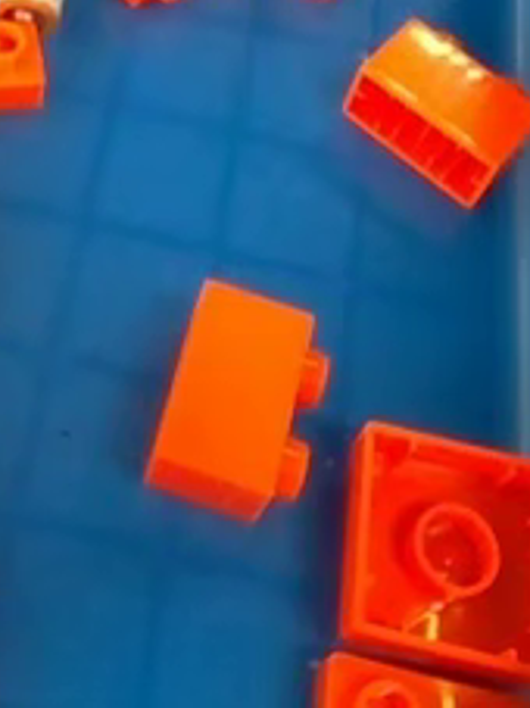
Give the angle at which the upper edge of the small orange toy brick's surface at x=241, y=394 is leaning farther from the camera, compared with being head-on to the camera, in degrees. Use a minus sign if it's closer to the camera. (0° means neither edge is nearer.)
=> 14
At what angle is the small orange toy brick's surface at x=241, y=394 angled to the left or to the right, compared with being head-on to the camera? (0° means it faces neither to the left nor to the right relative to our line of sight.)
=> 11° to the right.
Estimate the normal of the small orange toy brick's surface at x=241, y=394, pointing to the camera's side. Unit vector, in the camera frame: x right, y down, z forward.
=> [0.20, -0.26, -0.94]
